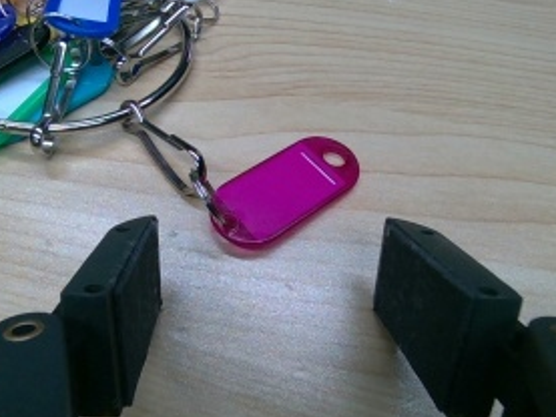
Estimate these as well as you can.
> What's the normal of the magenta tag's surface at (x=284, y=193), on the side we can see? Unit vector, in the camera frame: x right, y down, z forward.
x=0.13, y=-0.52, z=-0.85
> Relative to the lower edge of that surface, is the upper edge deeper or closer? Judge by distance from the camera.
Deeper
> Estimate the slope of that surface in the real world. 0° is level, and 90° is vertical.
2 deg
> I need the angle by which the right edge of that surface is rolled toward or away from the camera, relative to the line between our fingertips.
2 deg away
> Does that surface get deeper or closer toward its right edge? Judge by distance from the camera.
Deeper
